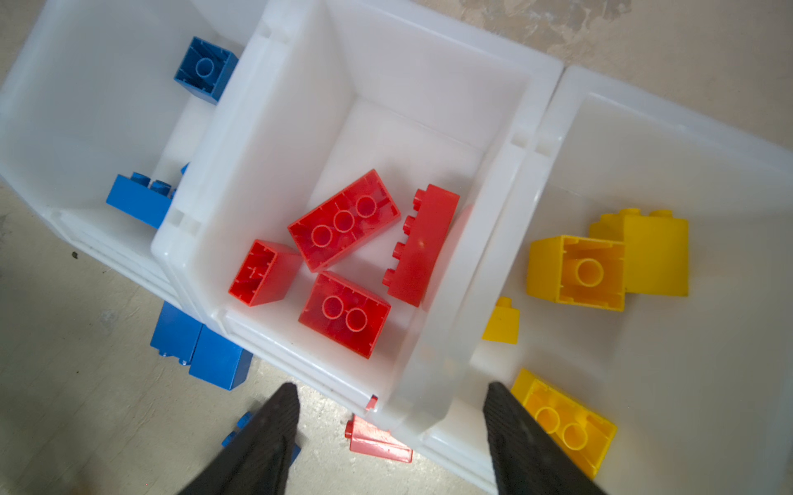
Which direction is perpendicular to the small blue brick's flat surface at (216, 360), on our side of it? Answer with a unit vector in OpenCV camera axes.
(-0.06, -0.10, -0.99)
